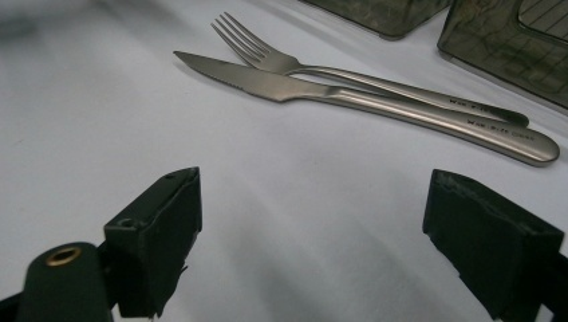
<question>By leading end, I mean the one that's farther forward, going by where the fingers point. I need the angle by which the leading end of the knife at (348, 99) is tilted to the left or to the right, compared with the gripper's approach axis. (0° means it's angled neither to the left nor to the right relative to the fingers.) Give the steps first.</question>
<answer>Ends: left (173, 60); right (562, 147)
Axis, right to left (right, down, forward): (-0.90, -0.29, 0.33)
Fingers: (-0.01, -0.31, 0.95)
Result: 66° left</answer>
